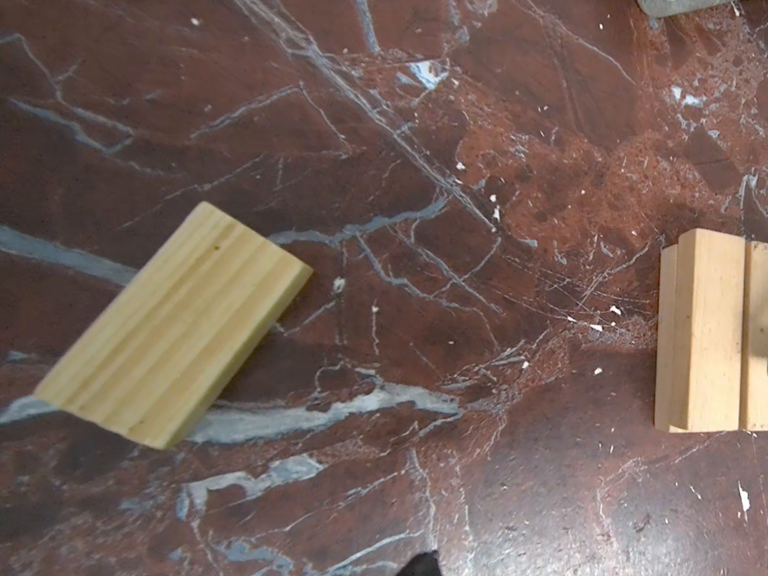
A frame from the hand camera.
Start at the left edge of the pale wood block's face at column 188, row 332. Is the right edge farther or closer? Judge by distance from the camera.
closer
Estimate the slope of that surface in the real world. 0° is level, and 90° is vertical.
1°
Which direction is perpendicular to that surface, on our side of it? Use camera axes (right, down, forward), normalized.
x=-0.10, y=-0.11, z=-0.99
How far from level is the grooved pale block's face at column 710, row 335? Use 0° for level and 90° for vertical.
1°
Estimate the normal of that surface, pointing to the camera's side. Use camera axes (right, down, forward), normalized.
x=-0.09, y=-0.13, z=-0.99
